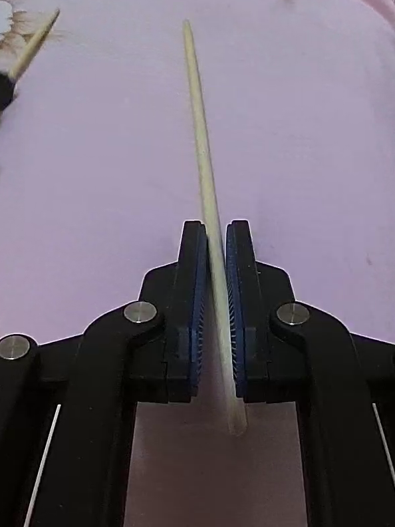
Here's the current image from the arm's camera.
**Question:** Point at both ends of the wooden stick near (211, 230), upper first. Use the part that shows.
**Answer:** (188, 20) and (236, 435)

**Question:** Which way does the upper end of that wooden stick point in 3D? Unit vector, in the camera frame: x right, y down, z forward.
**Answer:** x=-0.08, y=-0.90, z=0.43

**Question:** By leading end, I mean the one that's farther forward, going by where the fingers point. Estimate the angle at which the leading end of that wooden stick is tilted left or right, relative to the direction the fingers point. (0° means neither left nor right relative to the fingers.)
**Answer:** 7° left

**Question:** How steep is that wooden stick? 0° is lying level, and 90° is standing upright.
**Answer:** 3°

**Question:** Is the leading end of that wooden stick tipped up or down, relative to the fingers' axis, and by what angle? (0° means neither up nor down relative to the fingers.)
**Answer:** 31° up

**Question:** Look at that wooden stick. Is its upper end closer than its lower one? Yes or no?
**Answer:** no

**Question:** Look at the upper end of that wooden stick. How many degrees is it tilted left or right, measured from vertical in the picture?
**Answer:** 7° left

